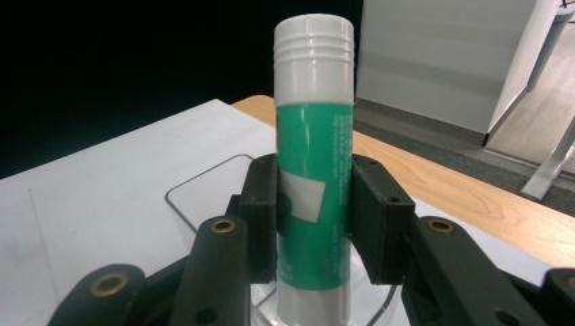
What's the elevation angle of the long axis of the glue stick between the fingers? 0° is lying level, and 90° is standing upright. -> 58°
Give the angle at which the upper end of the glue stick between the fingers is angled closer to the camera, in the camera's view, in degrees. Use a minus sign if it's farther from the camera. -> 6
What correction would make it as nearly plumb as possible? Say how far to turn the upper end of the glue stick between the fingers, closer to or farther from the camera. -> turn it 32° closer to the camera
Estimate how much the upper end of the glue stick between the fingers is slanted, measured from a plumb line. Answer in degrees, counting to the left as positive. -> 3
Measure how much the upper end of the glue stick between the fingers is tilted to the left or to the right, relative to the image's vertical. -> 0°
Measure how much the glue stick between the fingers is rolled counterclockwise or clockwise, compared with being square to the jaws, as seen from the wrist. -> 1° CCW
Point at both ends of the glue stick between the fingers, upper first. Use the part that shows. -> (313, 15) and (315, 325)
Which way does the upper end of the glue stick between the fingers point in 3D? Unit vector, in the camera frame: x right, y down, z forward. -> x=-0.01, y=-1.00, z=-0.06
